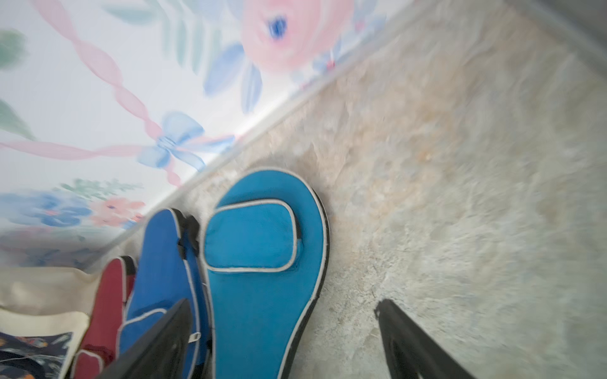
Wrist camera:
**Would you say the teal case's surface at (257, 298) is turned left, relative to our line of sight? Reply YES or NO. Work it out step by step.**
Normal (right, down, forward): x=-0.46, y=-0.19, z=-0.87
Result: YES

